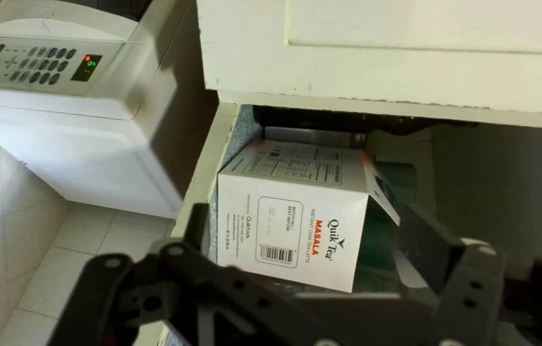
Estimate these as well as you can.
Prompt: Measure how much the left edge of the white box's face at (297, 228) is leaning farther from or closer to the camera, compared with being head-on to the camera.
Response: farther from the camera by 7°

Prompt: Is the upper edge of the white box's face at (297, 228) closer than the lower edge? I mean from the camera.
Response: yep

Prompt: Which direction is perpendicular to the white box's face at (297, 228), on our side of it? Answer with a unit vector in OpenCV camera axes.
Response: (-0.17, 0.32, -0.93)

